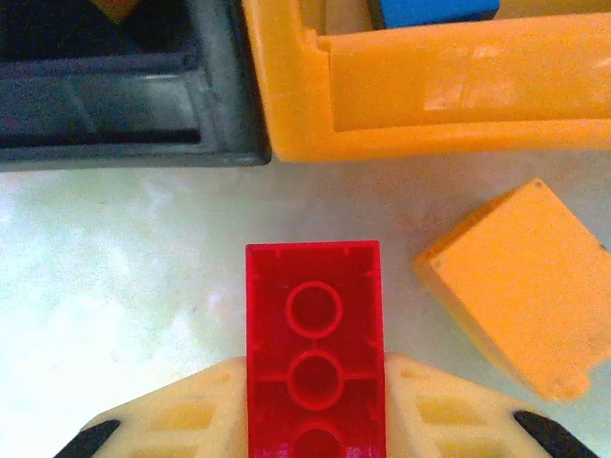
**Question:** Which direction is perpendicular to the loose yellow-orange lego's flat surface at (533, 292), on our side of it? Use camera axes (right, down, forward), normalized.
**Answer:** (-0.12, -0.10, -0.99)

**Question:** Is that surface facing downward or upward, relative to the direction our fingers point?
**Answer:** Upward.

